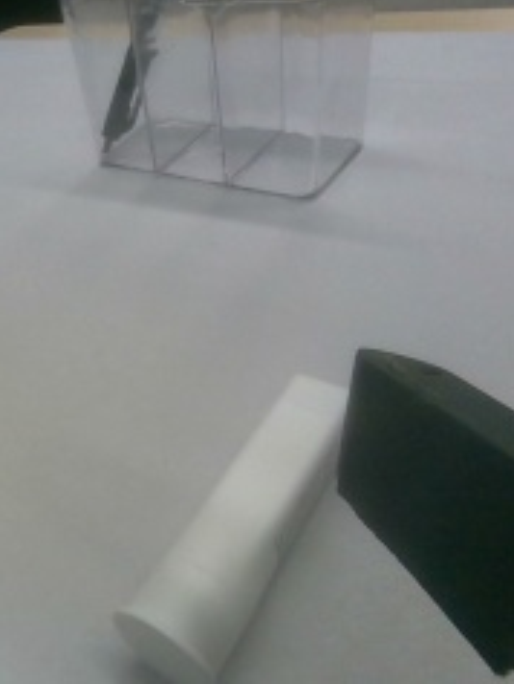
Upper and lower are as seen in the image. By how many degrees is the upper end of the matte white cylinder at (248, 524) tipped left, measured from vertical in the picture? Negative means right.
-30

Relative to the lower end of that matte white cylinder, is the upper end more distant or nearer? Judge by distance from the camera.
More distant.

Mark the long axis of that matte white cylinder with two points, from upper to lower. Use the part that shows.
(331, 380) and (160, 674)

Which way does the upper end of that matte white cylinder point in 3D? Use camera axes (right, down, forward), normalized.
x=0.41, y=-0.61, z=0.67

